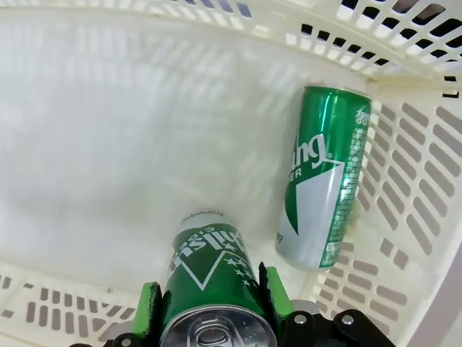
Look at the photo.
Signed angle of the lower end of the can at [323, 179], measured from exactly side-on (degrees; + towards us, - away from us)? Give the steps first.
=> Ends: lower [305, 269]; upper [335, 87]
Axis, upper to lower (right, down, forward): [-0.12, 0.98, 0.14]
Result: -7
